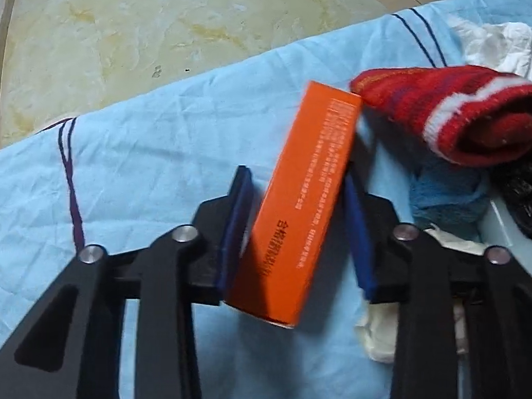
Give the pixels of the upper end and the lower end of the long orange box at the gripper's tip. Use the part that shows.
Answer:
(339, 89) and (257, 318)
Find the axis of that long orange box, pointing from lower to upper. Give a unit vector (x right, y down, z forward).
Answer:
[0.36, -0.90, 0.25]
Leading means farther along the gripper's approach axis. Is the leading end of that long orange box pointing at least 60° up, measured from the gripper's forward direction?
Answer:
nope
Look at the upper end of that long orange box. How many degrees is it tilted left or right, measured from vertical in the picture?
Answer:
right by 20°
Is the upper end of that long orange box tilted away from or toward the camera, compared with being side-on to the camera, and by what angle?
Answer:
away by 19°
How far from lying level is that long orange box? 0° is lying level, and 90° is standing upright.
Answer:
3°
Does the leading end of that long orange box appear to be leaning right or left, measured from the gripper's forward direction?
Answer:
right
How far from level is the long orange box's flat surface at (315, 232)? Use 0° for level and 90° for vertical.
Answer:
4°
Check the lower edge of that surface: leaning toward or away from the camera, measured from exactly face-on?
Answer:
toward
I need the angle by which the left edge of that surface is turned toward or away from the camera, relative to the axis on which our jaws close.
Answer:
0°
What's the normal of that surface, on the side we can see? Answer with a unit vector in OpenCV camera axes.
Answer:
[-0.06, -0.29, -0.95]
